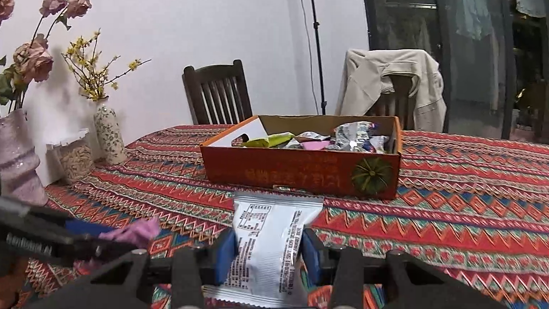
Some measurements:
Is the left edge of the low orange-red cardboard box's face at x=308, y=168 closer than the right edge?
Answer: Nope.
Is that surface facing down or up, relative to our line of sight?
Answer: Down.
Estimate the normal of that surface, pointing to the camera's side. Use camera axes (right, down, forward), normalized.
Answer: (-0.40, 0.40, -0.82)
